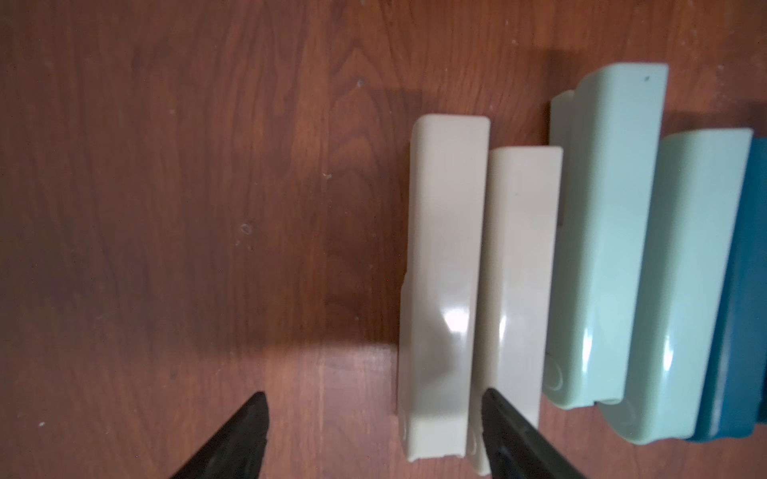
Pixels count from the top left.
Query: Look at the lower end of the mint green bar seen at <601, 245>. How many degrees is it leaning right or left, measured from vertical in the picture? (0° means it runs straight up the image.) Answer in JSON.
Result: {"direction": "left", "degrees": 7}
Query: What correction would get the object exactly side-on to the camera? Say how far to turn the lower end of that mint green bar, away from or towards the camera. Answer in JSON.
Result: {"turn": "towards", "degrees": 8}
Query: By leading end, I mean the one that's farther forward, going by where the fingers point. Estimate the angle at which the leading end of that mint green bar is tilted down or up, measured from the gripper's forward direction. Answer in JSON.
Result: {"direction": "up", "degrees": 71}
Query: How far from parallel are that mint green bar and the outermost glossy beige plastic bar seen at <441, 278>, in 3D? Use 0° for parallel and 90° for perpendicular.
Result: 4°
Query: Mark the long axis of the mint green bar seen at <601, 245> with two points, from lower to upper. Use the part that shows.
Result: <581, 416> and <622, 62>
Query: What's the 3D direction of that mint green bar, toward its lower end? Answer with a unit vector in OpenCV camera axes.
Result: (-0.01, 0.99, 0.13)
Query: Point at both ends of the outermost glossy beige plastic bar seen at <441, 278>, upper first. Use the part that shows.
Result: <452, 113> and <428, 465>
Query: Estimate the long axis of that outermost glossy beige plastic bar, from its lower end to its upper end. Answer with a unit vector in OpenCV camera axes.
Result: (0.05, -1.00, -0.08)
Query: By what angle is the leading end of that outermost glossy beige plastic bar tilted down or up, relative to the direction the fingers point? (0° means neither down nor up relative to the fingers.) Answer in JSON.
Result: {"direction": "up", "degrees": 68}
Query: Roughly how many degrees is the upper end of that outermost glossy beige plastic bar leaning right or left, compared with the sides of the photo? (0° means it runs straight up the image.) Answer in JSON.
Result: {"direction": "right", "degrees": 4}
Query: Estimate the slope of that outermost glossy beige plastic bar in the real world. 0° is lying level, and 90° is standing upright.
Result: 2°
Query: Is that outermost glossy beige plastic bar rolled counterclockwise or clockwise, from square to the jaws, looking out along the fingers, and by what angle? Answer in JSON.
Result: {"direction": "clockwise", "degrees": 4}
